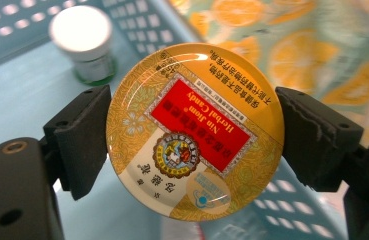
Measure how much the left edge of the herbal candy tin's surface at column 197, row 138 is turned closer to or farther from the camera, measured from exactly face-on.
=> 7° closer to the camera
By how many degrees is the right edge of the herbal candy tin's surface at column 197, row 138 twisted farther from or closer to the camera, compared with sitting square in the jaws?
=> 1° farther from the camera
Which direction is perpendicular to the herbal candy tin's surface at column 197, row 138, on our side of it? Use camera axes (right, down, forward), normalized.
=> [0.06, -0.02, -1.00]
